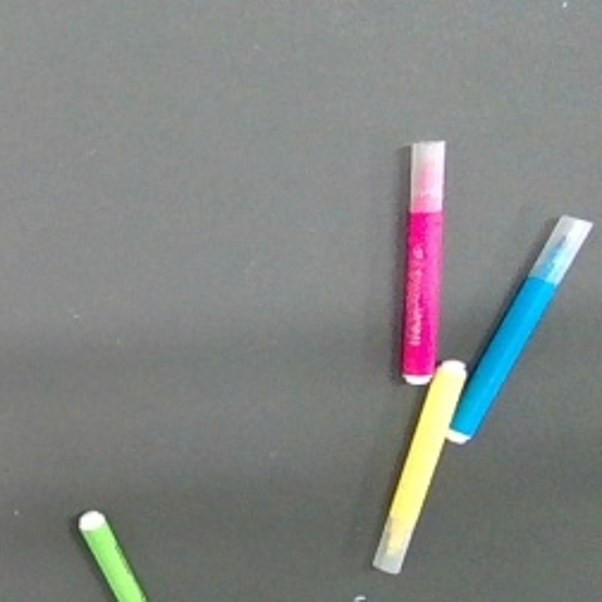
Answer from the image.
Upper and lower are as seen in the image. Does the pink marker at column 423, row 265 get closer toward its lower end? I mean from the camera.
no
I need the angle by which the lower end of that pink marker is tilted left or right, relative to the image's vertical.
2 degrees left
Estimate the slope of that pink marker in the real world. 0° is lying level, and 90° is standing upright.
0 degrees
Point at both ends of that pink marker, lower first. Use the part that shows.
column 419, row 383 and column 428, row 141
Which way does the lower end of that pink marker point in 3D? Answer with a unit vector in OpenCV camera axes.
x=0.04, y=0.97, z=0.23
